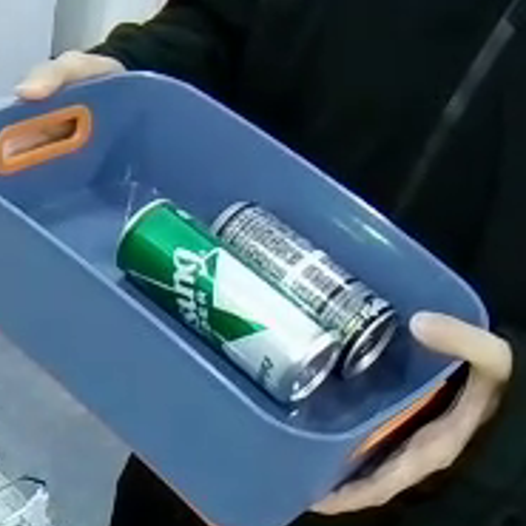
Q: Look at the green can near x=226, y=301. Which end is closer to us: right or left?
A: right
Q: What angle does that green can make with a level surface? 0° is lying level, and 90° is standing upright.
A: 2°
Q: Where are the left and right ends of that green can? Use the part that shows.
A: x=129, y=220 and x=320, y=385
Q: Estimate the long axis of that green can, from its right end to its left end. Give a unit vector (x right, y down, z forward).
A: [-0.72, -0.60, 0.36]
